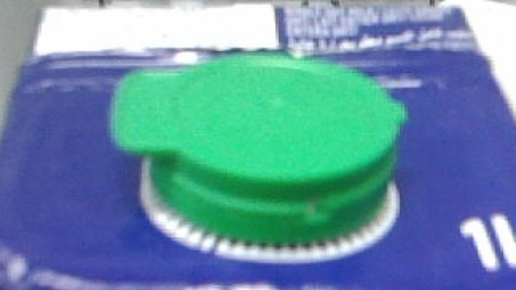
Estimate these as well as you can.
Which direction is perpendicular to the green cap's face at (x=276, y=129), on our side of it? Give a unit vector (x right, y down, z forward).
(0.00, -0.87, -0.50)

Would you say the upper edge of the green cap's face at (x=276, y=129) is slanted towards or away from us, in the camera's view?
away from us

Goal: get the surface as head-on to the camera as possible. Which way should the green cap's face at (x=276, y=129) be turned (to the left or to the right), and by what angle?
turn it to the left by 2 deg

